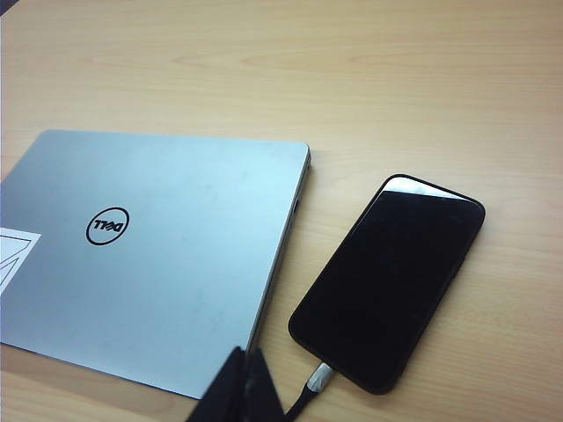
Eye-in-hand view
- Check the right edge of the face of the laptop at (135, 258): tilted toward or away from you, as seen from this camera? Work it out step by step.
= Normal (right, down, forward): (-0.21, -0.57, -0.80)
Result: Toward me
